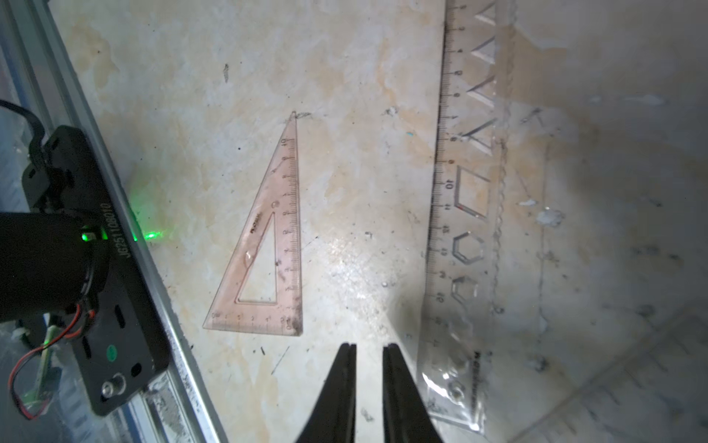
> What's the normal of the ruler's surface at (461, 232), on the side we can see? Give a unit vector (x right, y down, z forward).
x=-0.33, y=-0.01, z=-0.94
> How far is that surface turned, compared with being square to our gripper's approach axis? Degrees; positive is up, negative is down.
28
